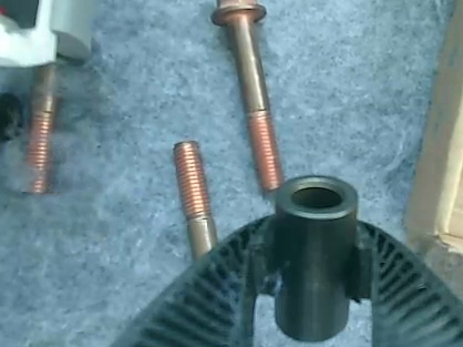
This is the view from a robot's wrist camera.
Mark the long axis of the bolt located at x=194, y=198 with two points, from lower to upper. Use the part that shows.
x=206, y=256 and x=183, y=141
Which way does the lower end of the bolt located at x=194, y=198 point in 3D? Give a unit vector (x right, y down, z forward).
(0.22, 0.96, -0.16)
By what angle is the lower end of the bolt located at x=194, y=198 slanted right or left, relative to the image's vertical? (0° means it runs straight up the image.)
12 degrees right
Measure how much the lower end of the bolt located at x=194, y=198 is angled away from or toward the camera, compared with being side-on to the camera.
8 degrees toward the camera
